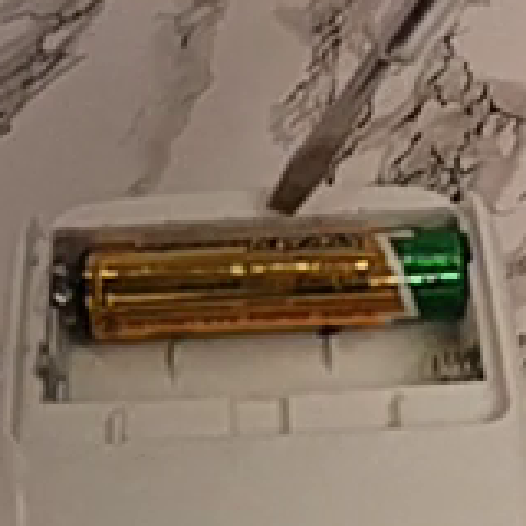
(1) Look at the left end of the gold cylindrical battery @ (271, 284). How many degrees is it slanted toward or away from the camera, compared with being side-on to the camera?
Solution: 0°.
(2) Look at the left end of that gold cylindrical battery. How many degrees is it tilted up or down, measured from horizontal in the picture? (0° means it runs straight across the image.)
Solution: Down by 5°.
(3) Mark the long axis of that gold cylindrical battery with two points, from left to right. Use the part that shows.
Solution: (73, 300) and (469, 268)
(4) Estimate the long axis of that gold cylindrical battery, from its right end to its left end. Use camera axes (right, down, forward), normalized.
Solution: (-1.00, 0.08, 0.00)
